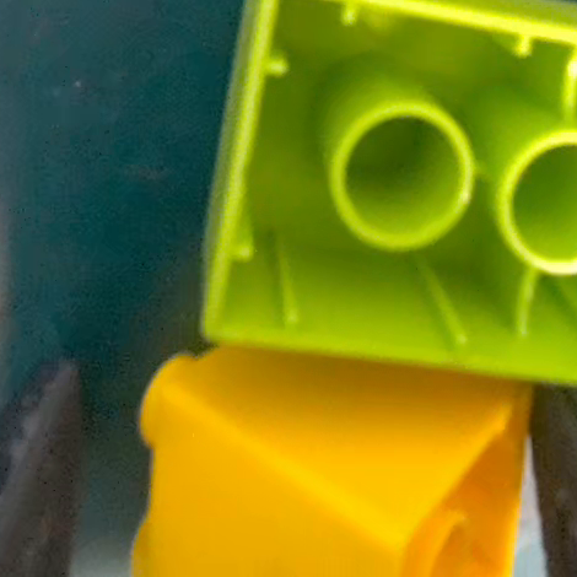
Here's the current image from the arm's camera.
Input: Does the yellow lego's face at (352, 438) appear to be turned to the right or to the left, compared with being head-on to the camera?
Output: Right.
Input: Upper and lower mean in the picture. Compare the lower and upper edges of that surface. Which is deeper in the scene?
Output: Upper.
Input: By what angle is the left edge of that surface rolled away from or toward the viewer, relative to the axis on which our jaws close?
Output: 5° toward.
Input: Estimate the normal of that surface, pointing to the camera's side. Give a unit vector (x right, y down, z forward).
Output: (0.09, -0.72, -0.69)
